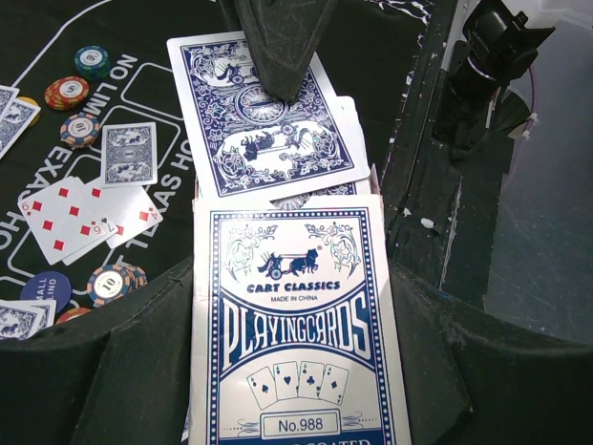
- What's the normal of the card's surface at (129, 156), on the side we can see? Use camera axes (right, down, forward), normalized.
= x=0.12, y=-0.38, z=-0.92
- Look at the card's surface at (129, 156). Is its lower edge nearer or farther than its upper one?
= nearer
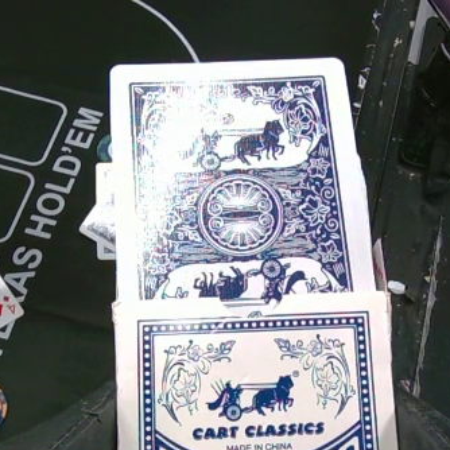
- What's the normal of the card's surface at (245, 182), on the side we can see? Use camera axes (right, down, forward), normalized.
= x=-0.02, y=-0.41, z=-0.91
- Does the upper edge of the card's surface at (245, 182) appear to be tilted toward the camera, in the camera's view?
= no
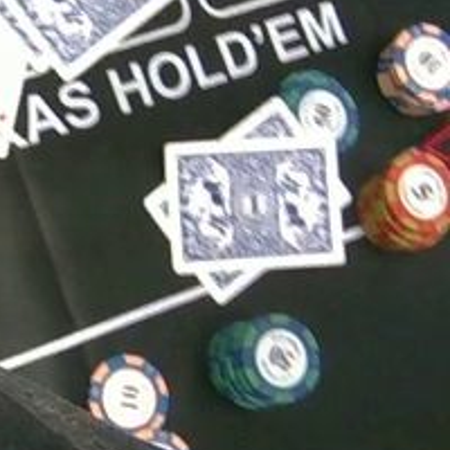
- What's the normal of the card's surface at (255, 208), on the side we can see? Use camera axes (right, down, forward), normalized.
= x=0.57, y=-0.06, z=-0.82
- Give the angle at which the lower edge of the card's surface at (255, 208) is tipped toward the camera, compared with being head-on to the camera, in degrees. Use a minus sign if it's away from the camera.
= 5
